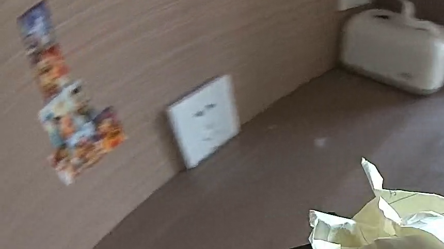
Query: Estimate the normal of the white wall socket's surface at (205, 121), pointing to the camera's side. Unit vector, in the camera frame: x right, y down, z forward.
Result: x=0.59, y=0.35, z=-0.73
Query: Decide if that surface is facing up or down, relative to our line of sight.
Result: down
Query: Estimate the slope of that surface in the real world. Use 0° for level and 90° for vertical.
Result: 90 deg
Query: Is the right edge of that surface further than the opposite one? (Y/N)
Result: Y
